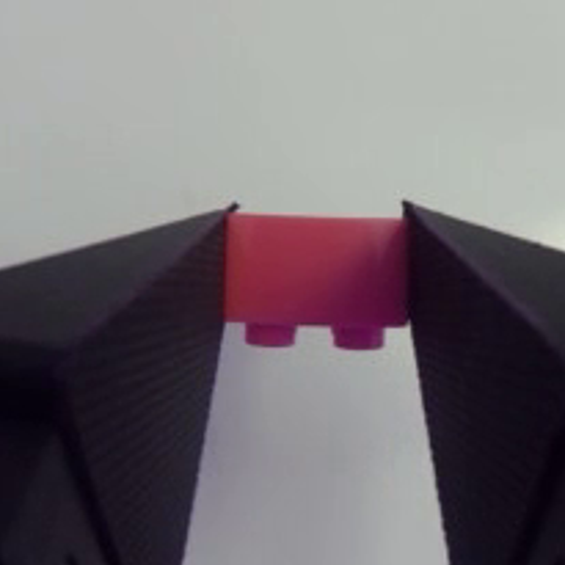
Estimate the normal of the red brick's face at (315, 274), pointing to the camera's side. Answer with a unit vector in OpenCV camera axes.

x=-0.07, y=0.03, z=-1.00

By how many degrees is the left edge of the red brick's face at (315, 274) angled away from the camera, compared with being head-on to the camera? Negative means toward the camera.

1

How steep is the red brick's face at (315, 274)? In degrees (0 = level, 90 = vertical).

11°

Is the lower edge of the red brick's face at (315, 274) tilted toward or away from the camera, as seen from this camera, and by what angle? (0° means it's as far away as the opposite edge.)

1° away from the camera

